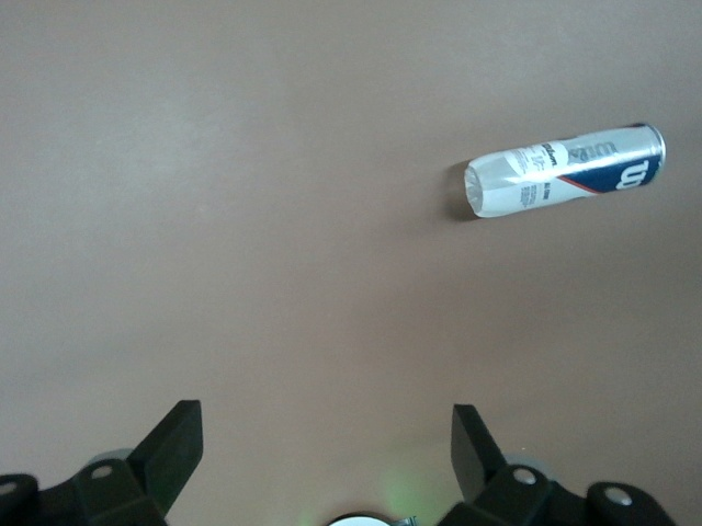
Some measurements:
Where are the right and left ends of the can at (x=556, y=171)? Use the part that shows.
(x=664, y=148) and (x=466, y=191)
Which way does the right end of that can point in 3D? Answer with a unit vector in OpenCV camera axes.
(0.98, -0.21, 0.00)
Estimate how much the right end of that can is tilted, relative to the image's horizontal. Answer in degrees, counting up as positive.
12
